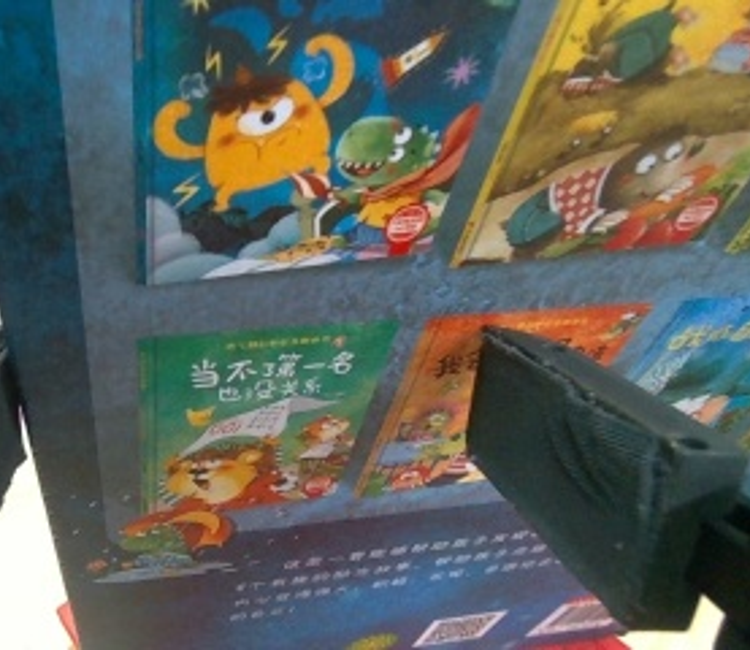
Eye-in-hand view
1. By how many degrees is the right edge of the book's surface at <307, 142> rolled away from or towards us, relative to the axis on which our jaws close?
away from us by 9 degrees
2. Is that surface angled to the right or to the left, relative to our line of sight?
to the right
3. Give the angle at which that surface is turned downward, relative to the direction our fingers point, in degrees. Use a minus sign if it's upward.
19
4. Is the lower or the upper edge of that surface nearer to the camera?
the upper edge
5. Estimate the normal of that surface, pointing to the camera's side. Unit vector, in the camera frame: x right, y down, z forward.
(0.40, 0.59, -0.70)
